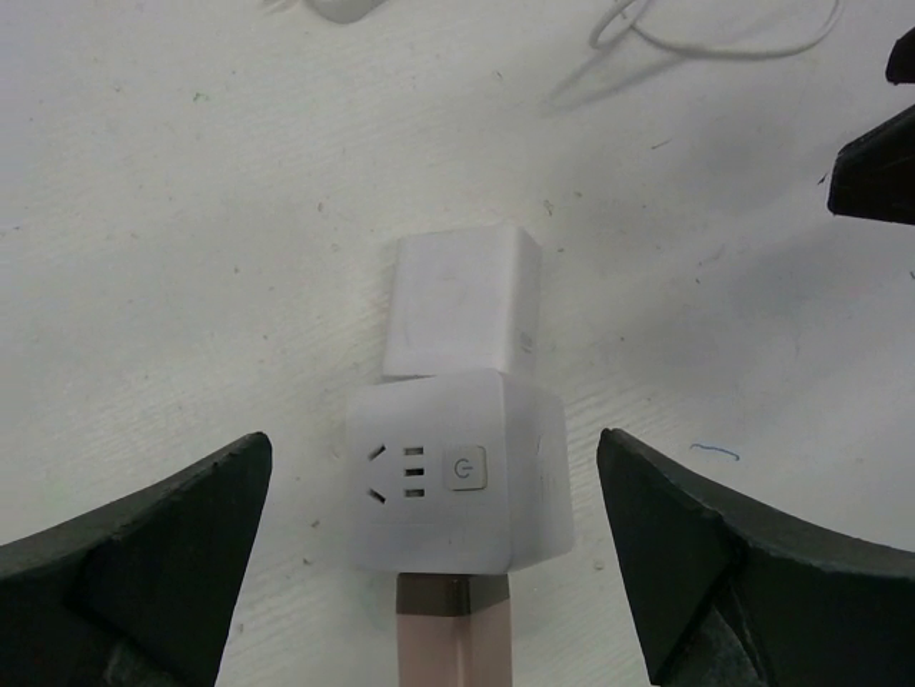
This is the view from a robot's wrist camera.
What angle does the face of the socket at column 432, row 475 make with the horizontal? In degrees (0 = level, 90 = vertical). 30 deg
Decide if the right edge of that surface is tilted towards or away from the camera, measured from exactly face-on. towards
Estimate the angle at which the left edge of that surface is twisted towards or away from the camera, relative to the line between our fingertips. away by 23 deg
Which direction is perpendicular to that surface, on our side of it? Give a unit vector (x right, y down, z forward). [-0.39, -0.21, -0.90]
